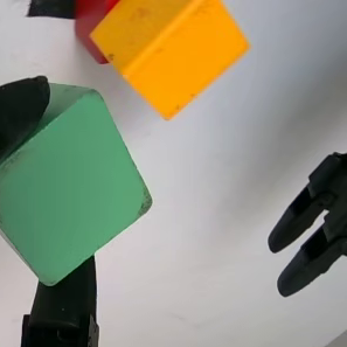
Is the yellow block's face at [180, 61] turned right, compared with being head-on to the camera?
yes

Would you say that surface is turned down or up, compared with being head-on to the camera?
down

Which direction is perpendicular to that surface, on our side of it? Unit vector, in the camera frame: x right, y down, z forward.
(0.41, 0.64, -0.65)

